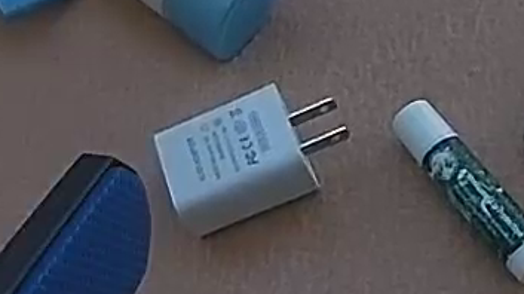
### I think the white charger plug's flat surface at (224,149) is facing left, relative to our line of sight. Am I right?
yes

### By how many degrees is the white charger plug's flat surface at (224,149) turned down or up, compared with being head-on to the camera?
30 degrees up

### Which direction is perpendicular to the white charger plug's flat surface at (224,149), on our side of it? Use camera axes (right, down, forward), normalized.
(-0.30, -0.47, -0.83)

